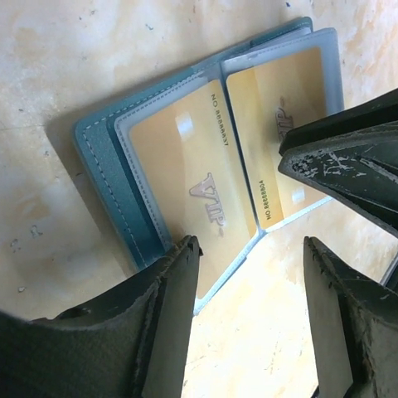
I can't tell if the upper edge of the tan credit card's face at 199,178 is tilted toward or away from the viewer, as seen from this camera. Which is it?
Toward the viewer
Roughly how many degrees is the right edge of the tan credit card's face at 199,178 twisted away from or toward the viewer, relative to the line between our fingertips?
51° away from the viewer
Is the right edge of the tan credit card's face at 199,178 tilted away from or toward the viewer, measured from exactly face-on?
Away from the viewer
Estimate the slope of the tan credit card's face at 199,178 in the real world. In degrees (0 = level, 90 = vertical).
1°
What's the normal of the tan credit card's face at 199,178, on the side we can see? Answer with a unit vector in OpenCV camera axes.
[0.68, 0.16, -0.72]
